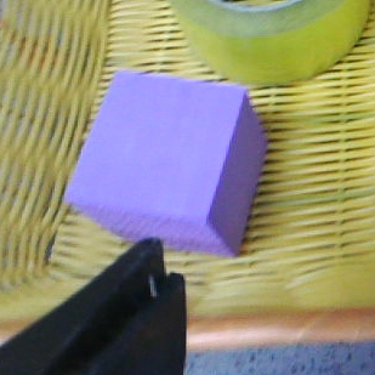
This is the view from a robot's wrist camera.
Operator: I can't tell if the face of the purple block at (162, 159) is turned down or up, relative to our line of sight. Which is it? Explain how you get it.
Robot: Normal (right, down, forward): [-0.27, -0.35, -0.90]
Result: Up
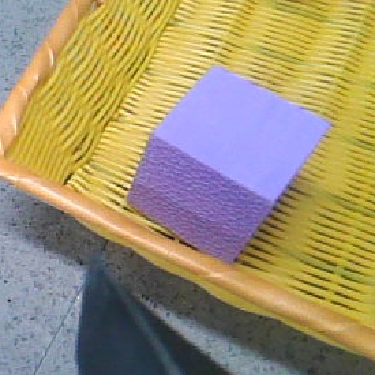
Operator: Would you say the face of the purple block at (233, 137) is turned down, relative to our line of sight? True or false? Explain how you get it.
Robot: Normal (right, down, forward): [0.26, -0.56, -0.78]
Result: False
